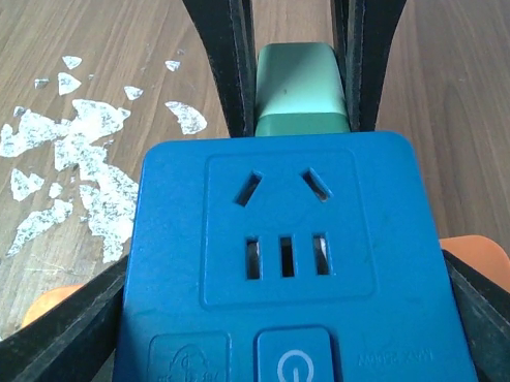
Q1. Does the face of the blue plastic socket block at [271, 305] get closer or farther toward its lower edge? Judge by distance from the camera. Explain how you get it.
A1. Normal (right, down, forward): [-0.04, -0.44, -0.90]
Result: closer

